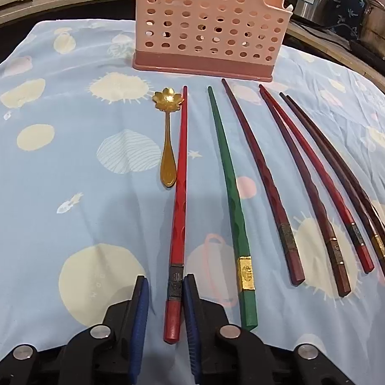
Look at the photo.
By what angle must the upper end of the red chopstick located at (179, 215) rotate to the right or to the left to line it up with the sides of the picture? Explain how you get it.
Ends: upper (185, 86); lower (170, 343)
Result: Turn it 3° left

